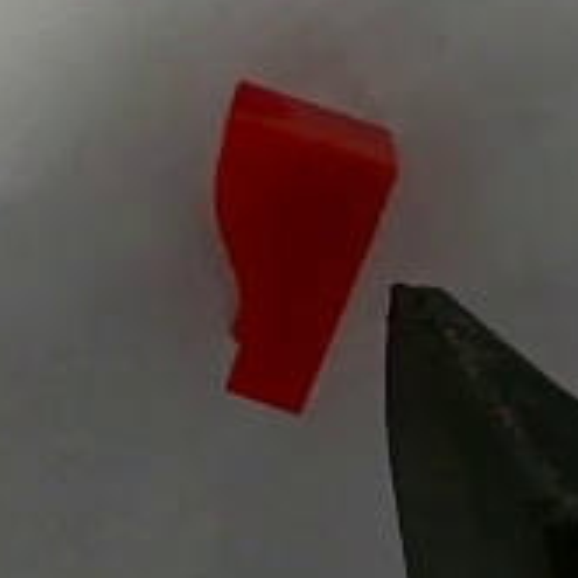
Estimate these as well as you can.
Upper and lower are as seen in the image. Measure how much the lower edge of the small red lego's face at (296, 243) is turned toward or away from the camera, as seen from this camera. 22° away
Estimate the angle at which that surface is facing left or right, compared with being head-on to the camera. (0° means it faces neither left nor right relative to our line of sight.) 3° right
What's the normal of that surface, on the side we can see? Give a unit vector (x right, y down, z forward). (0.04, 0.40, -0.91)
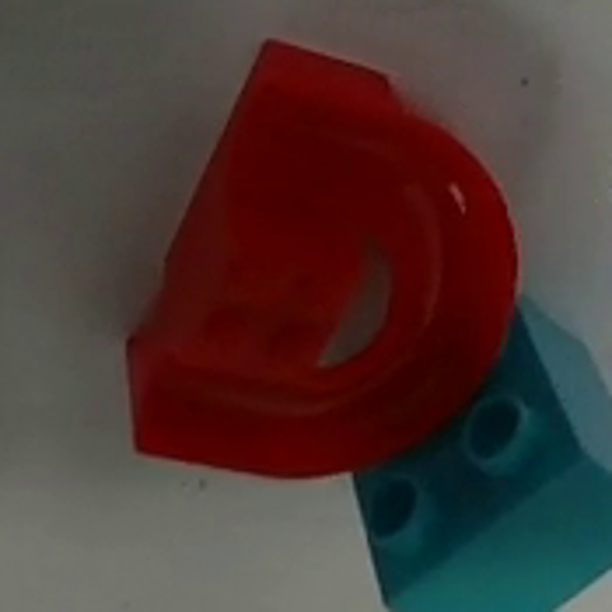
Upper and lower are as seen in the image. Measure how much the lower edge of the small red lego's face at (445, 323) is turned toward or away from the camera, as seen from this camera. 24° away
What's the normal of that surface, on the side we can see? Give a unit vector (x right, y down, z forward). (0.17, 0.39, -0.91)
